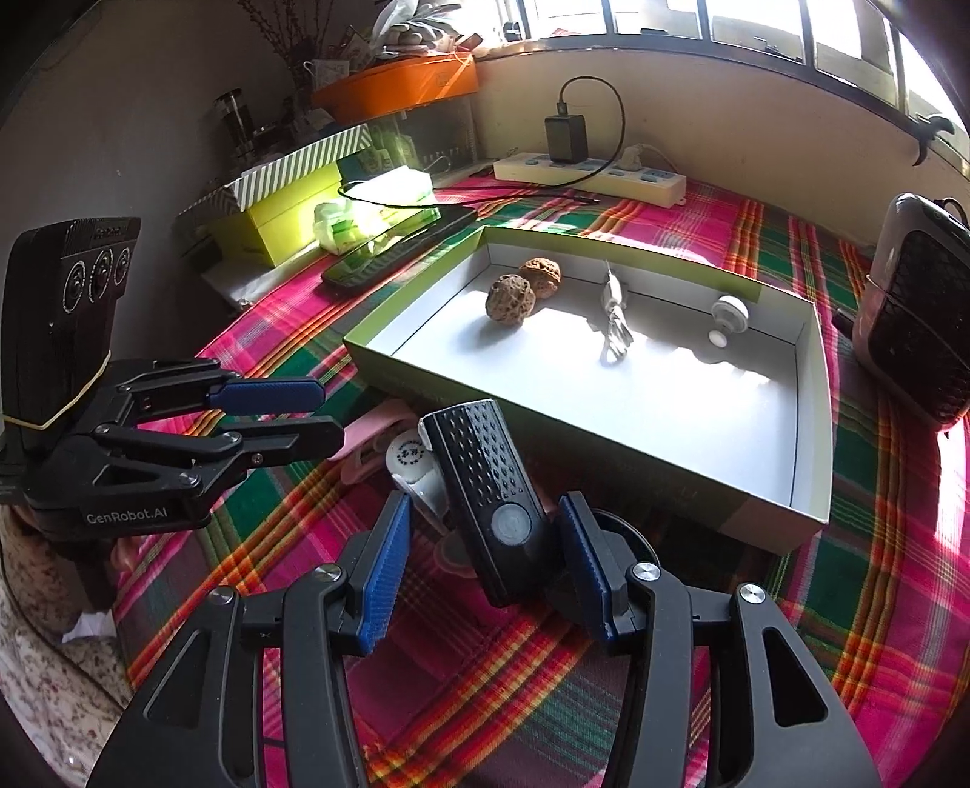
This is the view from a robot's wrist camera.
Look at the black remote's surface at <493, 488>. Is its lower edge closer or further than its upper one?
Closer.

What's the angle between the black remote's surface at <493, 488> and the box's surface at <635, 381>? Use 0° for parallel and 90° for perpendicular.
28 deg.

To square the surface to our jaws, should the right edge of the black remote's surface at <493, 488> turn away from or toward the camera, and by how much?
Turn it toward the camera by 15 deg.

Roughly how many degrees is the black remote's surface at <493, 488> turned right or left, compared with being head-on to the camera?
Right by 17 deg.

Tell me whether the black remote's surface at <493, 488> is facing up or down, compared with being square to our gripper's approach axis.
Up.

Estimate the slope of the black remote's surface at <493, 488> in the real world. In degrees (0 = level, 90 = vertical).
28 deg.

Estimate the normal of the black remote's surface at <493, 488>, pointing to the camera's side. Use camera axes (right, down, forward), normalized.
[0.27, -0.49, -0.83]

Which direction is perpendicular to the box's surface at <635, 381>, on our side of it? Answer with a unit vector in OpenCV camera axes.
[-0.19, -0.64, -0.75]

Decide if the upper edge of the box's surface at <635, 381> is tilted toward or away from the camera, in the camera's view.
Away.

